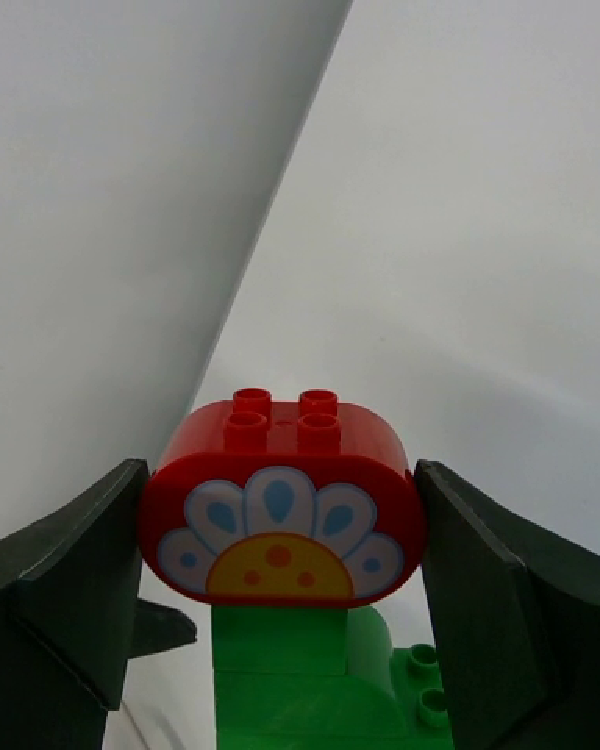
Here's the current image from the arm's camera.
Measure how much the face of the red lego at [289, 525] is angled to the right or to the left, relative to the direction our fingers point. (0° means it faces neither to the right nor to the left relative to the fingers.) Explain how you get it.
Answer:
Normal (right, down, forward): (-0.03, 0.33, -0.94)
Fingers: (-0.02, -0.75, 0.67)
Result: 3 degrees to the left.
